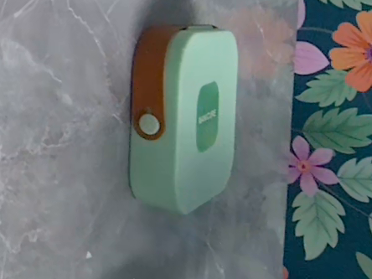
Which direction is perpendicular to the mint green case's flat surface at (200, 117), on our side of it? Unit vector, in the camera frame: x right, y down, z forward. (0.93, 0.14, -0.33)
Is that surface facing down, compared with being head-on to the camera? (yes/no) yes
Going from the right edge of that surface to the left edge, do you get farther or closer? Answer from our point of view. closer
